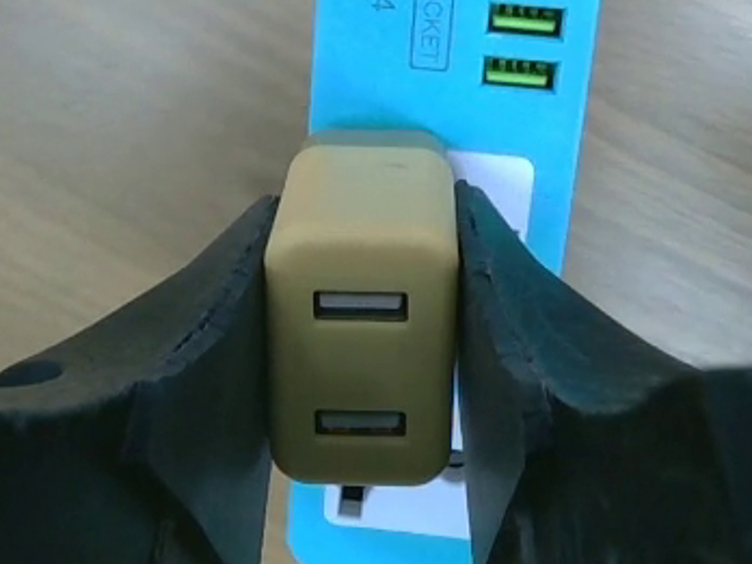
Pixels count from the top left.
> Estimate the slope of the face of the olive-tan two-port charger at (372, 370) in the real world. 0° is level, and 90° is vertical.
4 deg.
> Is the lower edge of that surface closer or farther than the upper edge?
Farther.
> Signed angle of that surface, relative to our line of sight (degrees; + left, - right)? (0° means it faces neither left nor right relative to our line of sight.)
1
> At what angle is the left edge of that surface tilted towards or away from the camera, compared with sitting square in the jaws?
Towards by 1 deg.
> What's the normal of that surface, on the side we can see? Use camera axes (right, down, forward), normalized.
x=-0.02, y=0.42, z=-0.91
